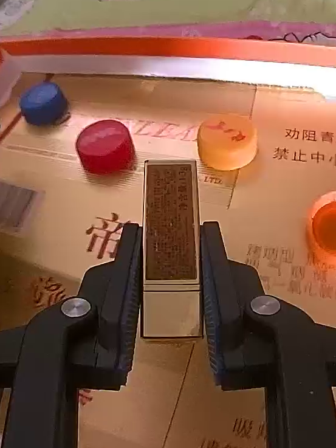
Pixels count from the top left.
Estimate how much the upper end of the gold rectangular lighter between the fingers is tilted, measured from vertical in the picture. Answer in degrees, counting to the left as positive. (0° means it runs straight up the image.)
0

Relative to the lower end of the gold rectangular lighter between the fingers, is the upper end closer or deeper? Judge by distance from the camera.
Deeper.

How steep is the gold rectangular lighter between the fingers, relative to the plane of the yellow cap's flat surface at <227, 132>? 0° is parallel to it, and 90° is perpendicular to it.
6°.

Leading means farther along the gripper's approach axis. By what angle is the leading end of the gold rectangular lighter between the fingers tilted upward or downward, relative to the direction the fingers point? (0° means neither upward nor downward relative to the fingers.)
Upward by 39°.

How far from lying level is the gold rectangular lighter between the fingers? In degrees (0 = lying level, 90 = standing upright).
5°.

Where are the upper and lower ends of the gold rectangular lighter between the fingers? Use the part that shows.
<170, 159> and <172, 340>

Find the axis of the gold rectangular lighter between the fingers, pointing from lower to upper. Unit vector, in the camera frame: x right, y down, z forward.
x=0.00, y=-0.92, z=0.39

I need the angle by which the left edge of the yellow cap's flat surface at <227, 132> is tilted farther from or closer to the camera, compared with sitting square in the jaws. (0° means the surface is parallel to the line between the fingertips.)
Farther from the camera by 11°.

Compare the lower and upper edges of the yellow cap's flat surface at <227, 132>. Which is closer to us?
The lower edge.

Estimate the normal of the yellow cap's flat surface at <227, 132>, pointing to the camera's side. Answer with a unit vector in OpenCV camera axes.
x=-0.20, y=-0.47, z=-0.86

